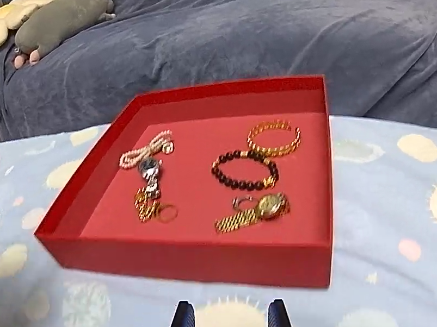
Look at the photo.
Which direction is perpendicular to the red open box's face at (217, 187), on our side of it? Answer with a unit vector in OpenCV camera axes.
(-0.22, -0.77, -0.60)
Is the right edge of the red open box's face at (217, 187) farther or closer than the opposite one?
closer
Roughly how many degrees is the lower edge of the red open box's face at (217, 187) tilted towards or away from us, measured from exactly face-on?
towards by 48°
